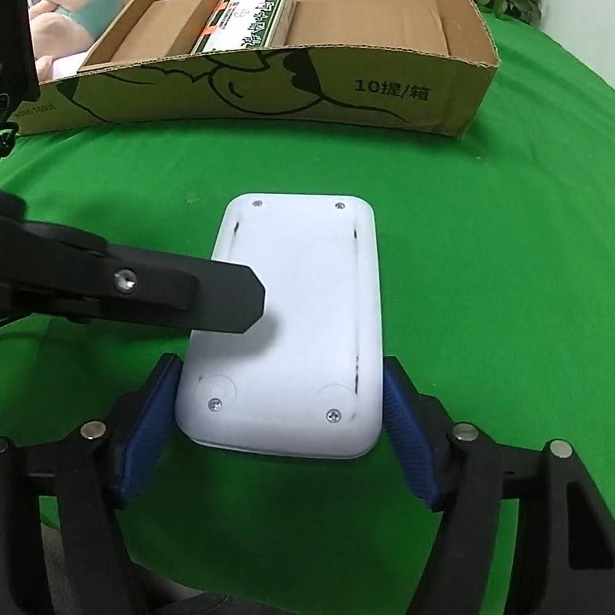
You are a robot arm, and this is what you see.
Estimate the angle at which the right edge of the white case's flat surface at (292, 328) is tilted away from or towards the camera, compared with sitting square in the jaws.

towards by 5 deg

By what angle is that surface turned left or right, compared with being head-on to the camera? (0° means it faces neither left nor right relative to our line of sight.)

left by 3 deg

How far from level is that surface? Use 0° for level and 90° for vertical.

1 deg

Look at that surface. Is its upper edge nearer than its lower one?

no

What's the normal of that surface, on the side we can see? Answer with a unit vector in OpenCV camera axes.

[-0.01, -0.44, -0.90]

